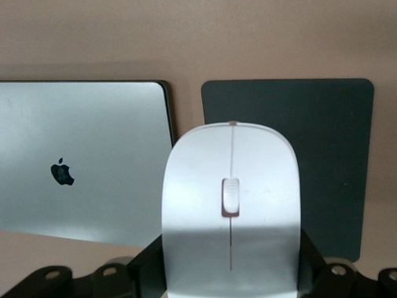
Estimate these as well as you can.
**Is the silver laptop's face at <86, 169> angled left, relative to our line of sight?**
Yes.

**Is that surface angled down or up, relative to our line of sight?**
Down.

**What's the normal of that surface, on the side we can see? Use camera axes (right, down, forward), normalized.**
(-0.36, 0.40, -0.84)

